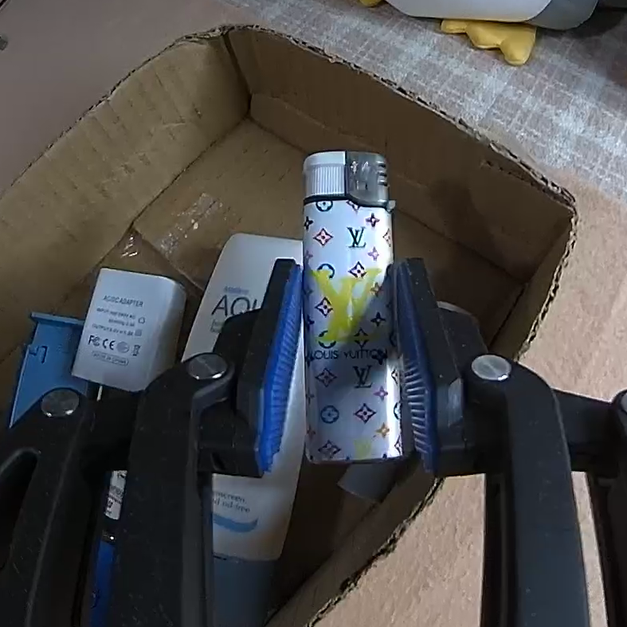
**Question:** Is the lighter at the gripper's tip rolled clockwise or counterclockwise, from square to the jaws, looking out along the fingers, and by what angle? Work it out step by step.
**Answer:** Ends: upper (344,150); lower (358,462)
Axis, lower to upper (right, down, forward): (-0.03, -1.00, 0.07)
Fingers: (0.06, -0.56, 0.83)
Result: 3° counterclockwise

